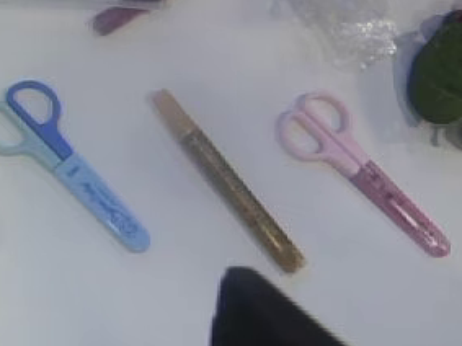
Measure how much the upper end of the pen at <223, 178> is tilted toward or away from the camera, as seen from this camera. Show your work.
Ends: upper <155, 92>; lower <296, 270>
Axis, lower to upper (right, down, forward): x=-0.61, y=-0.79, z=0.02
Result: away from the camera by 1°

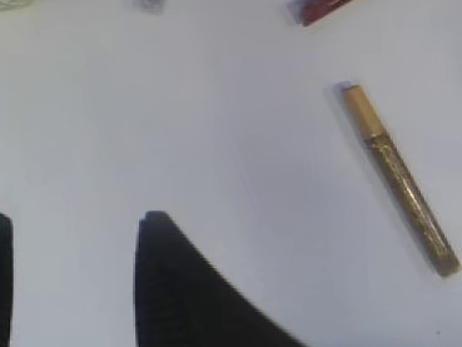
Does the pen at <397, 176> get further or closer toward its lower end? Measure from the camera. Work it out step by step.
Ends: lower <451, 274>; upper <348, 87>
Axis, upper to lower (right, down, forward): x=0.45, y=0.87, z=0.20
Result: further

